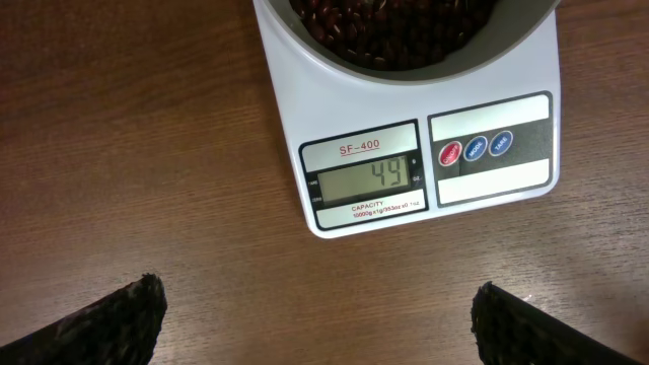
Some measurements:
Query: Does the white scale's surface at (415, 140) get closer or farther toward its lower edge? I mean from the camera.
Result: farther
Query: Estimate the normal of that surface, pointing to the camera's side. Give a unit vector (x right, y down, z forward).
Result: (-0.01, 0.28, -0.96)
